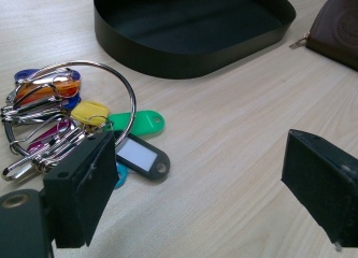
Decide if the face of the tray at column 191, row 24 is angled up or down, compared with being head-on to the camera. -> up
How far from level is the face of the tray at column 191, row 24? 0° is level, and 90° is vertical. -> 1 degree
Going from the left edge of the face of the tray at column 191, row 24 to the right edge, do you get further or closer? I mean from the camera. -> further
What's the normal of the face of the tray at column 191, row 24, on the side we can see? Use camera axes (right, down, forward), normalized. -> (0.23, -0.58, -0.78)
